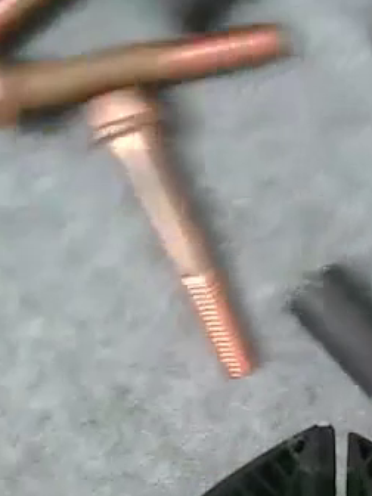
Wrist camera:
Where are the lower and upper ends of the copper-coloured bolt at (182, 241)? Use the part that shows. (246, 373) and (110, 93)
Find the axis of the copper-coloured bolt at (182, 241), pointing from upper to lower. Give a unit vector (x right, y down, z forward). (0.41, 0.91, 0.08)
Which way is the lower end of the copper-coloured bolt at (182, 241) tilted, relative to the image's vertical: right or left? right
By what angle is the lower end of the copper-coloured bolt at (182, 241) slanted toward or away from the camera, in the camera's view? 5° away from the camera
